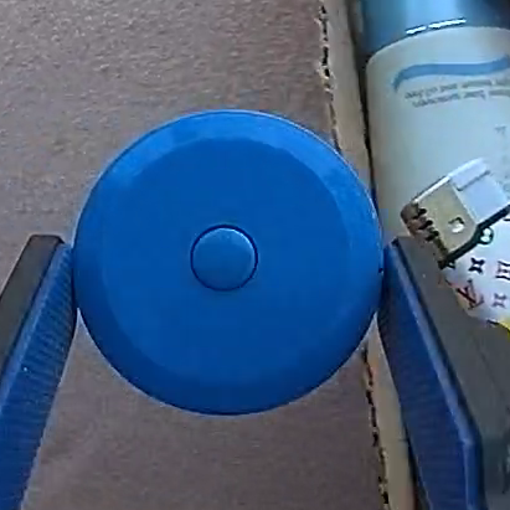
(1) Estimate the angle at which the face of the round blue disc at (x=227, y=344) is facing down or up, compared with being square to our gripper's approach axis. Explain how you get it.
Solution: Normal (right, down, forward): [-0.05, -0.09, -1.00]
Fingers: [-0.04, -0.49, 0.87]
Result: 34° up.
